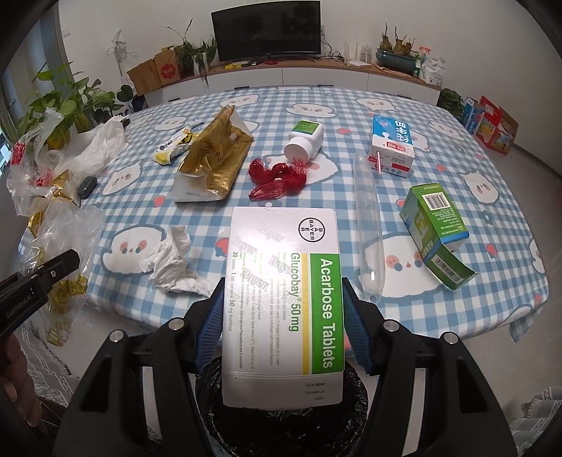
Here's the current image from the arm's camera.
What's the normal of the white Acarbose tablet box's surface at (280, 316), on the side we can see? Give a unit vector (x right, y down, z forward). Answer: x=0.03, y=-0.44, z=-0.90
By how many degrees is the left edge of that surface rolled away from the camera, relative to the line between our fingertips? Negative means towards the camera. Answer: -3
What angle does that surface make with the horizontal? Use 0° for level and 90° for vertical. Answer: 10°
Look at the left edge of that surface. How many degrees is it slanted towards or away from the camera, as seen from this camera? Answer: 1° towards
